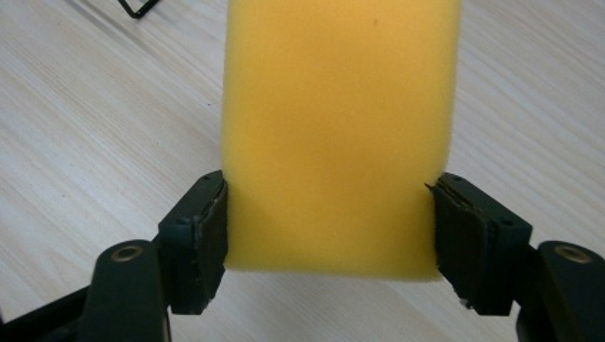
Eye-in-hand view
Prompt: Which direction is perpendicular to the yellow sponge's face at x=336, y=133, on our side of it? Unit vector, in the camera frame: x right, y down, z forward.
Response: [-0.03, 0.07, -1.00]

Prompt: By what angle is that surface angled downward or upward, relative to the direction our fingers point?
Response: Upward by 14°.

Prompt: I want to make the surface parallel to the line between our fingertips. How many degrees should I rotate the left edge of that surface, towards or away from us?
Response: Turn it towards us by 2°.

